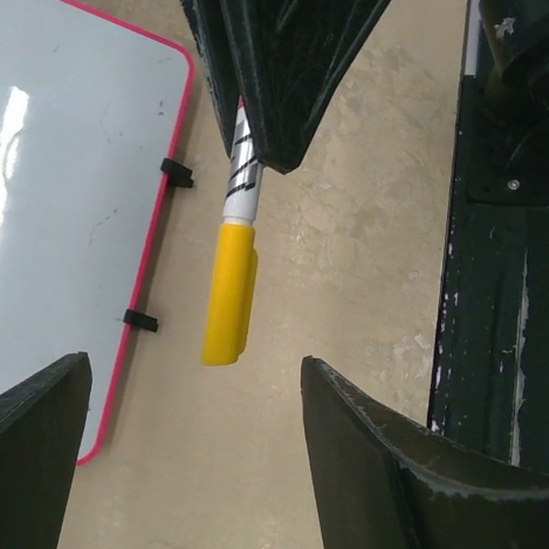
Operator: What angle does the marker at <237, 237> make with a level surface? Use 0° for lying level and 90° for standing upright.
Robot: 12 degrees
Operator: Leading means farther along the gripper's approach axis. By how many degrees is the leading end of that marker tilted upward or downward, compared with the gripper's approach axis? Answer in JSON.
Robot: {"direction": "up", "degrees": 42}
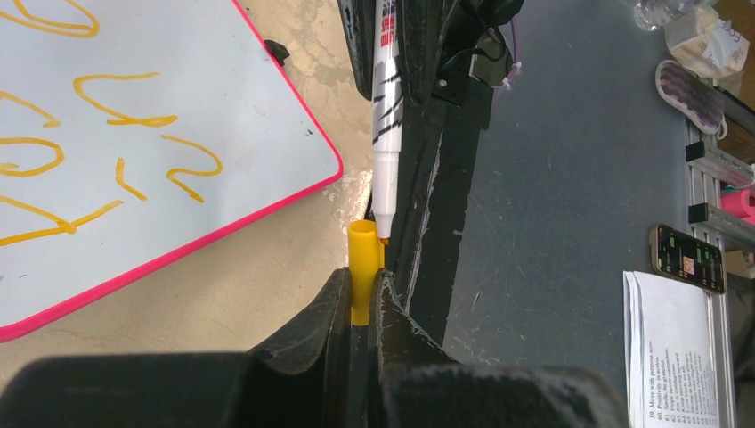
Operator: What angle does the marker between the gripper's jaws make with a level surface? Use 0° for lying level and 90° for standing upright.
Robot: 28 degrees
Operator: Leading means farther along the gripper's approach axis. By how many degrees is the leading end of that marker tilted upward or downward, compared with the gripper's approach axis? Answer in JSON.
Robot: {"direction": "up", "degrees": 57}
